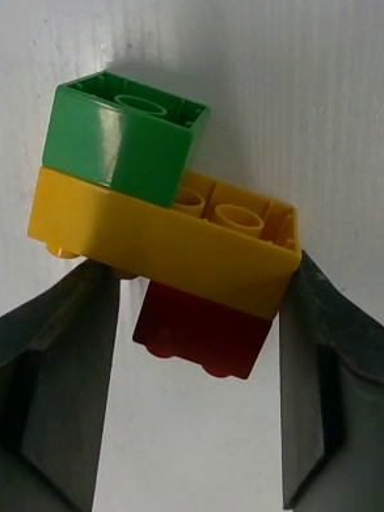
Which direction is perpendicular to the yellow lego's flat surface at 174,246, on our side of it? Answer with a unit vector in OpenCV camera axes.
x=-0.07, y=0.39, z=-0.92
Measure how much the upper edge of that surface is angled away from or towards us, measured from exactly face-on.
Towards by 22°.
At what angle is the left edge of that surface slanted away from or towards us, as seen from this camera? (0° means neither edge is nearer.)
Away by 6°.
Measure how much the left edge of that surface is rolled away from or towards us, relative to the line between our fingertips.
Away by 2°.
